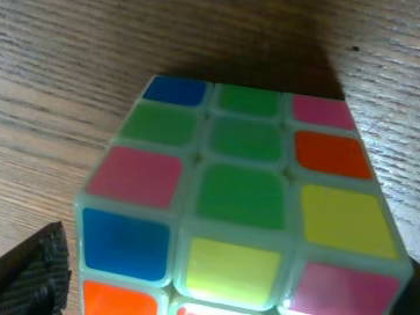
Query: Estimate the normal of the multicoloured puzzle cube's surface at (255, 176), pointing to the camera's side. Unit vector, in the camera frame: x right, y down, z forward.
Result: x=0.12, y=-0.77, z=-0.63
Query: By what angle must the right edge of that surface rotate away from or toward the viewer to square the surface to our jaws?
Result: Turn it 5° toward the viewer
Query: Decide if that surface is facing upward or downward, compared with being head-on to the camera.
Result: Upward
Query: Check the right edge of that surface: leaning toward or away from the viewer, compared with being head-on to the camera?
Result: Away from the viewer
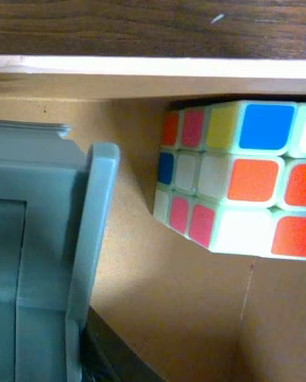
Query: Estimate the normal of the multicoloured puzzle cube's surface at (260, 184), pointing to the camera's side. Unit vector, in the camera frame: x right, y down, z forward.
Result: x=0.35, y=0.20, z=-0.92
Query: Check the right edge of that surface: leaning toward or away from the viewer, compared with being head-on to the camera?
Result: Away from the viewer
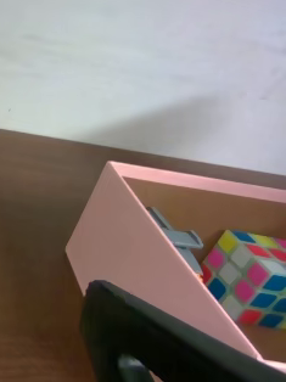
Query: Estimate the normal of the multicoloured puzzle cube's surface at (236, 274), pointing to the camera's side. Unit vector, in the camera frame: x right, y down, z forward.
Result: x=-0.84, y=-0.09, z=-0.53
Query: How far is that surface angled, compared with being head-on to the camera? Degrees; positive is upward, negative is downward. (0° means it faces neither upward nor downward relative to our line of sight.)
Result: 2
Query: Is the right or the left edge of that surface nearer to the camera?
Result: The right edge
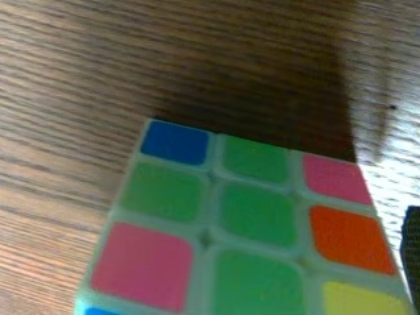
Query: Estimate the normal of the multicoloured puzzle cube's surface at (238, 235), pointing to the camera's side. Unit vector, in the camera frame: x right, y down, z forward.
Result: x=0.21, y=-0.81, z=-0.55
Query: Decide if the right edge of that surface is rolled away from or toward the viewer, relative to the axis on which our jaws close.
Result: Away from the viewer
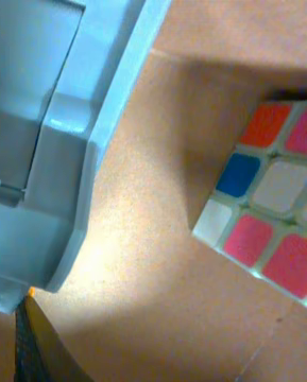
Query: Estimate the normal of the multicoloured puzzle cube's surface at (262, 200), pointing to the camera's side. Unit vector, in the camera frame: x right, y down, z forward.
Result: x=-0.84, y=-0.27, z=-0.47
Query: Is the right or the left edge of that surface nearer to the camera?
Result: The right edge
